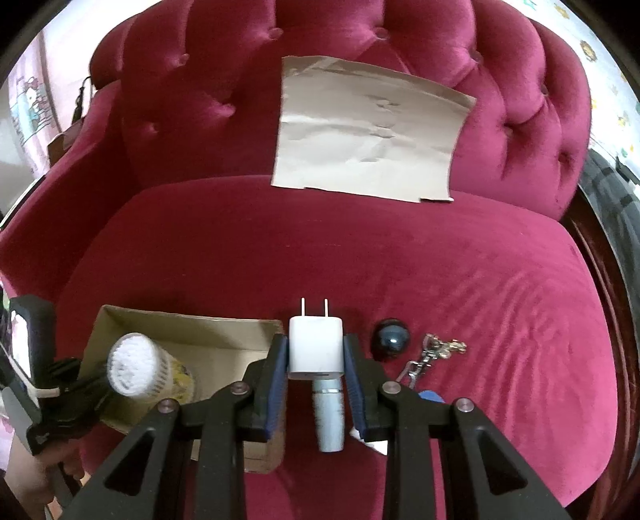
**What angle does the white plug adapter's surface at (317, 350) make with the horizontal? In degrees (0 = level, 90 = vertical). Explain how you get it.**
Normal (right, down, forward): (0.07, -0.41, -0.91)
Up: (-0.02, -0.61, -0.79)
Result: 14 degrees.

